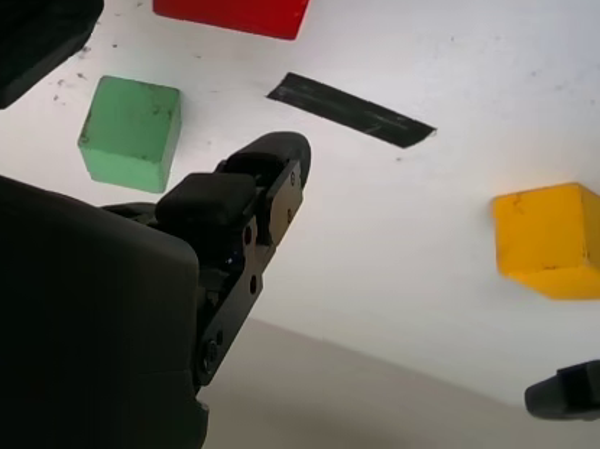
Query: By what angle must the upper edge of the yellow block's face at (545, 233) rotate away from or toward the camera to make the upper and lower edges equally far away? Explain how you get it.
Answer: Normal (right, down, forward): (-0.76, -0.33, -0.56)
Result: turn it toward the camera by 21°
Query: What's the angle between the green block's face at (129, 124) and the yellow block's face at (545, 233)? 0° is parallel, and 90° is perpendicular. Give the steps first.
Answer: Normal (right, down, forward): (0.13, -0.27, -0.95)
Other normal: (-0.76, -0.33, -0.56)
Result: 58°
